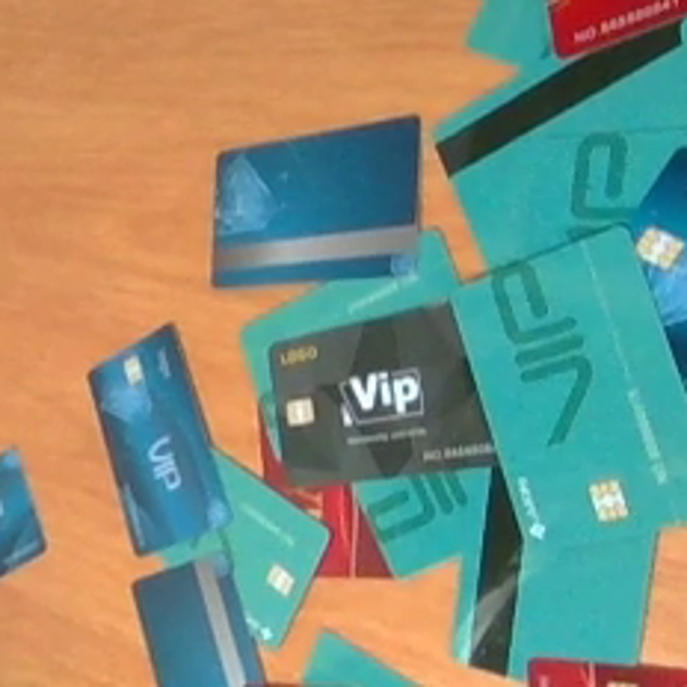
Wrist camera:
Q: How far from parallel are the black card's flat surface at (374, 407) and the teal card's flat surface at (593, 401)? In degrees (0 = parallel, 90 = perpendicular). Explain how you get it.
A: Normal (right, down, forward): x=-0.57, y=-0.04, z=-0.82
Other normal: x=-0.55, y=-0.03, z=-0.83
Result: 2 degrees.
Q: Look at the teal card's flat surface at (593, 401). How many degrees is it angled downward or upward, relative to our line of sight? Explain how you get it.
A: Normal (right, down, forward): x=-0.55, y=-0.03, z=-0.83
Result: 0 degrees.
